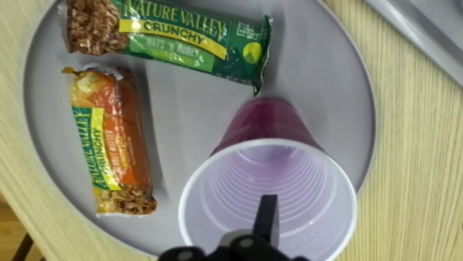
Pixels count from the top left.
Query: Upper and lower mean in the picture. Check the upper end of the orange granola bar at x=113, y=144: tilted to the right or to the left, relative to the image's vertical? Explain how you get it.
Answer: Ends: upper x=99, y=66; lower x=127, y=218
Result: to the left
